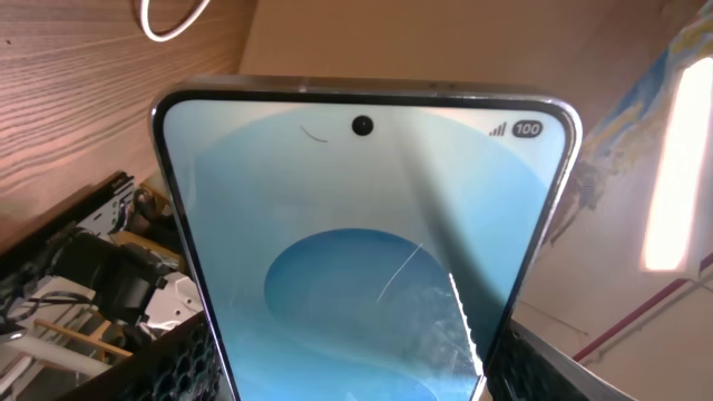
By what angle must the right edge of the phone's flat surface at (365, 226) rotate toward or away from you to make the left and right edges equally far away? 0 deg
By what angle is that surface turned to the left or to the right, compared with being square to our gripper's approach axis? to the left by 1 deg
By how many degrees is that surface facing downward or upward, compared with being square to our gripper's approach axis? downward by 2 deg
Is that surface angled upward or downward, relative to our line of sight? downward
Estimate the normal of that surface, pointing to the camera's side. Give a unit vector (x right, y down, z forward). x=-0.02, y=0.47, z=-0.88
